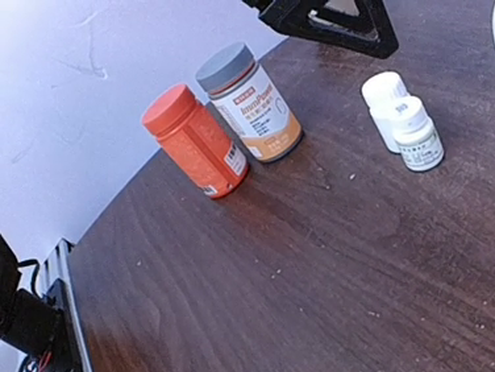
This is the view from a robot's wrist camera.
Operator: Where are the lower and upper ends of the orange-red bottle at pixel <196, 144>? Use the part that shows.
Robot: <234, 188> and <158, 98>
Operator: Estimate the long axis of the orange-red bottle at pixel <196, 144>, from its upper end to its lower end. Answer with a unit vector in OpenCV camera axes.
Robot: [0.57, 0.67, 0.48]
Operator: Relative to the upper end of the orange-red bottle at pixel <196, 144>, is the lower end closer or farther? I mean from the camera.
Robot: Farther.
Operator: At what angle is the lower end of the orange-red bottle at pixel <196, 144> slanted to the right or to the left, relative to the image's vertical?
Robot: Right by 40 degrees.
